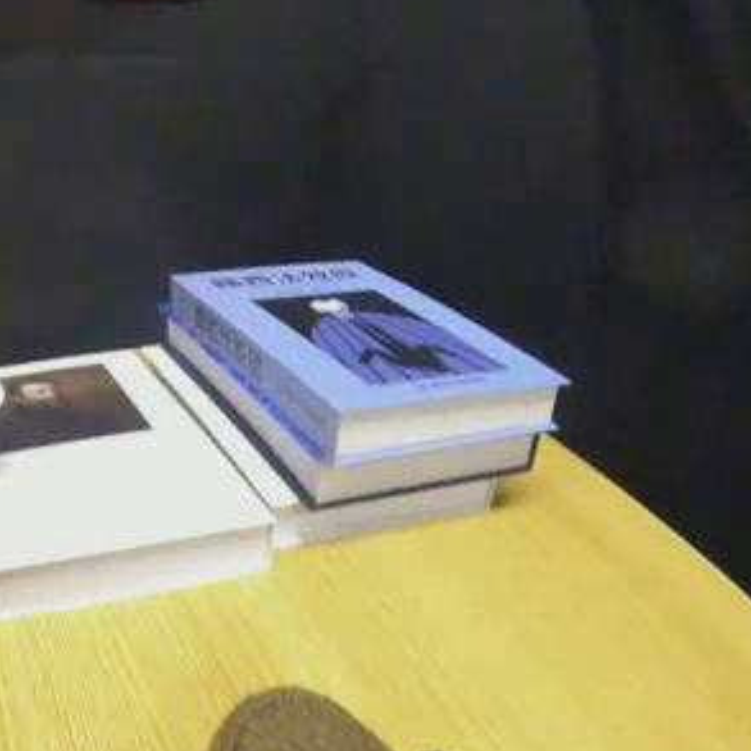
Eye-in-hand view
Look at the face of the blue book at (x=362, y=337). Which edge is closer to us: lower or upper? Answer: lower
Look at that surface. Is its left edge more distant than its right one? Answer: nope
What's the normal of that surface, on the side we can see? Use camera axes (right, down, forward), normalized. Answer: x=0.11, y=-0.91, z=-0.40
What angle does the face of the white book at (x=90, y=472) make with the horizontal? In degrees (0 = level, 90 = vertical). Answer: 1 degree
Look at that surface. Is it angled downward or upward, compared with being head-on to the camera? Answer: up
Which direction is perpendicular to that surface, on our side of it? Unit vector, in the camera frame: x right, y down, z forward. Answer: x=0.11, y=-0.92, z=-0.39
